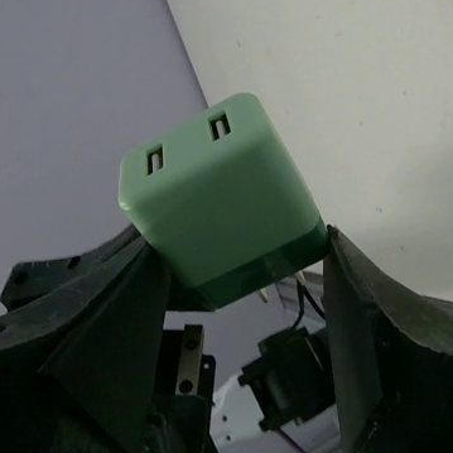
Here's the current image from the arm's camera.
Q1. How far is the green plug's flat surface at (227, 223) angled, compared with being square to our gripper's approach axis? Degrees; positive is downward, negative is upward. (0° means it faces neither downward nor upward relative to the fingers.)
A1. -18

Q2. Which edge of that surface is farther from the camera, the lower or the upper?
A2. The lower edge.

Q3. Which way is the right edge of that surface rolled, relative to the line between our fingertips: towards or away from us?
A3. Away from us.

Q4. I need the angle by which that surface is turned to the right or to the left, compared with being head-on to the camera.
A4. To the right by 8°.

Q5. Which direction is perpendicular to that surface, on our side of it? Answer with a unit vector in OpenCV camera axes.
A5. (0.11, 0.60, -0.79)

